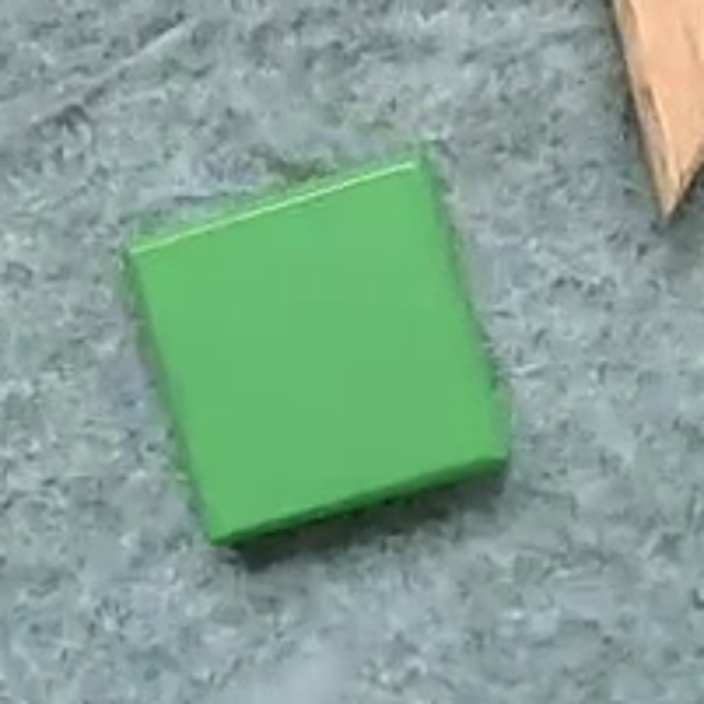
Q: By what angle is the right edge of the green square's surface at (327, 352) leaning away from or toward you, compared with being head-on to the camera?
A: toward by 7 degrees
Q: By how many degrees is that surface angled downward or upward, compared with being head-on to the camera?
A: up by 3 degrees
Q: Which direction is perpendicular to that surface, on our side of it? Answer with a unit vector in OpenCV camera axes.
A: (-0.10, -0.05, -0.99)
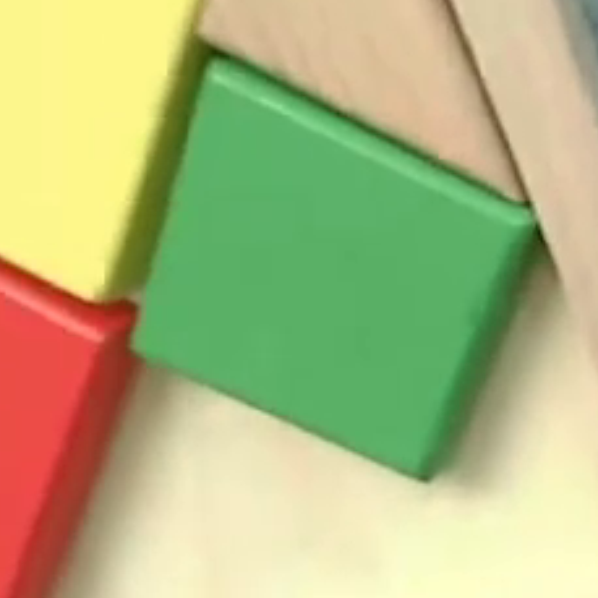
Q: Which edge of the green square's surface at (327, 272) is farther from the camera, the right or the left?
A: left
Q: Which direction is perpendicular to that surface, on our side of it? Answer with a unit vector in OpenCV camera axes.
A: (-0.47, 0.30, -0.83)
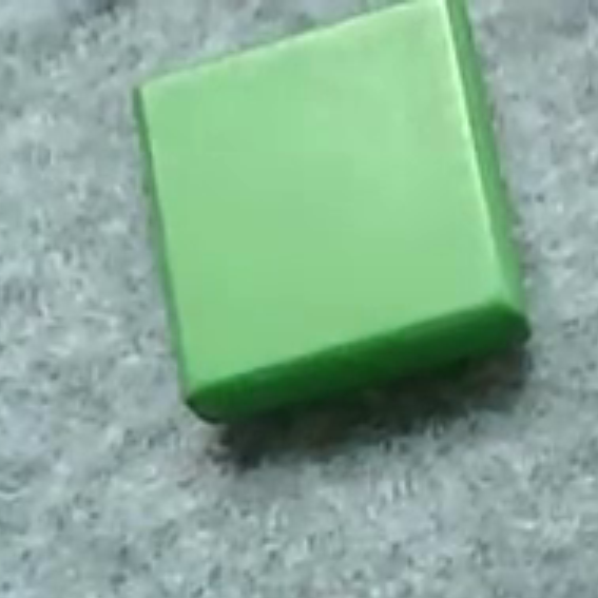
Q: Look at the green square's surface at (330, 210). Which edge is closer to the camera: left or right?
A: right
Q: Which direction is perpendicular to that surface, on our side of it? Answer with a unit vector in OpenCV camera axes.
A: (-0.28, -0.41, -0.87)
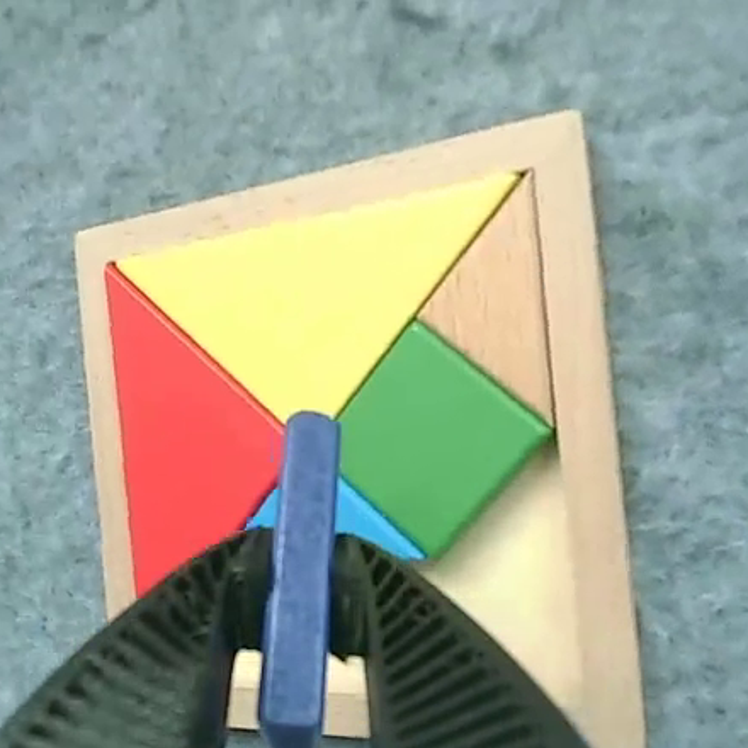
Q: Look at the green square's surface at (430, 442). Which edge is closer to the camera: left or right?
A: right
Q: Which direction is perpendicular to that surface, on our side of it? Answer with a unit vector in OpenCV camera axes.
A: (-0.38, -0.02, -0.92)
